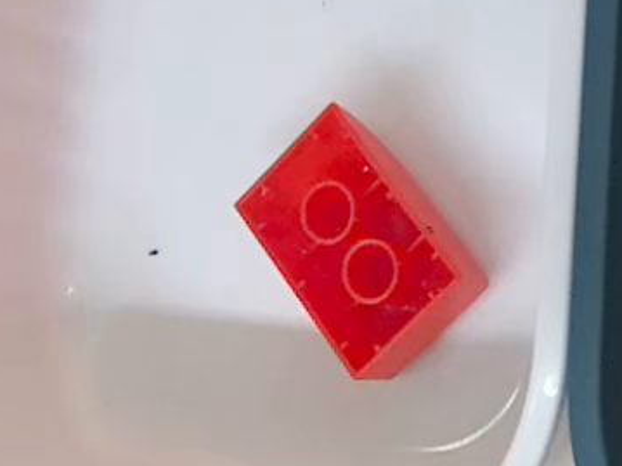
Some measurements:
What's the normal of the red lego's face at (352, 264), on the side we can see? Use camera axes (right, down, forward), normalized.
[-0.44, -0.12, -0.89]
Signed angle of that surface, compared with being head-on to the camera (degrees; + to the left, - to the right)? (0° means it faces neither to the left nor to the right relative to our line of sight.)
24
